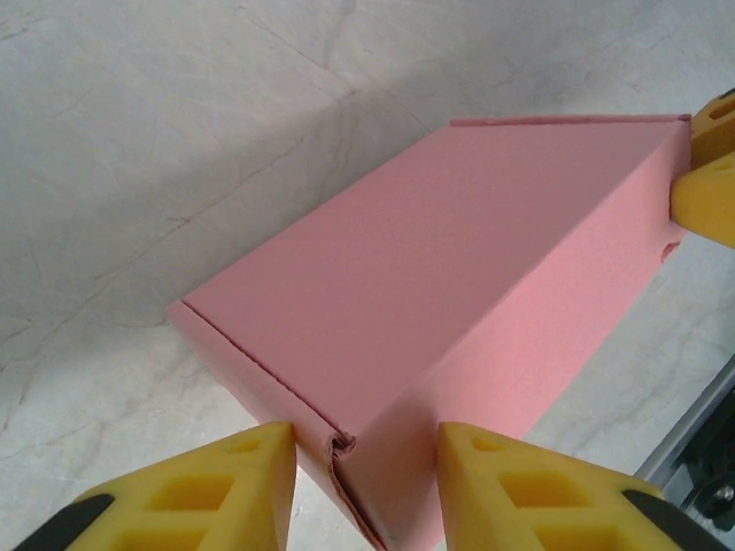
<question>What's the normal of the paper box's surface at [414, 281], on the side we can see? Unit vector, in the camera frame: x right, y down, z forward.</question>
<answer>x=-0.30, y=-0.80, z=-0.52</answer>
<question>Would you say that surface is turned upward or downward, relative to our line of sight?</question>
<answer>upward</answer>
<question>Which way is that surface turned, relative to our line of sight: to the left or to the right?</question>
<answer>to the left</answer>
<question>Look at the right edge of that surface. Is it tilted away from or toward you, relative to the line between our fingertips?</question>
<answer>toward me</answer>
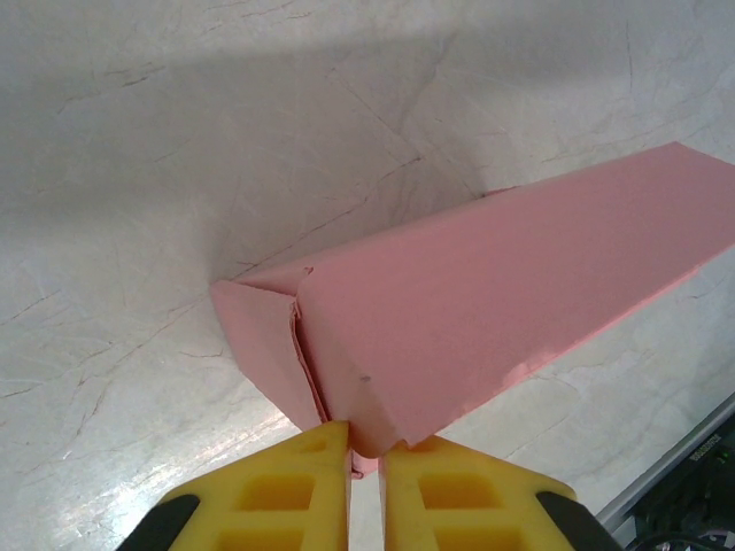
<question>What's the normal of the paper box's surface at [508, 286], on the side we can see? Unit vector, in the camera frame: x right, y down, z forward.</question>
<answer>x=0.11, y=-0.68, z=-0.73</answer>
